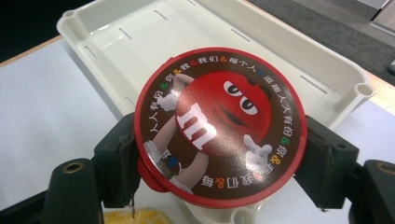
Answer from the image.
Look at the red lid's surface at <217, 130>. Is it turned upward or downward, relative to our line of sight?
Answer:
Upward.
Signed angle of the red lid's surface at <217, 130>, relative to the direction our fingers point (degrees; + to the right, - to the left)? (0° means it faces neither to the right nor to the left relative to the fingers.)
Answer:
1
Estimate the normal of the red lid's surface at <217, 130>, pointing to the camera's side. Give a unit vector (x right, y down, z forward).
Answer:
[0.02, -0.40, -0.92]
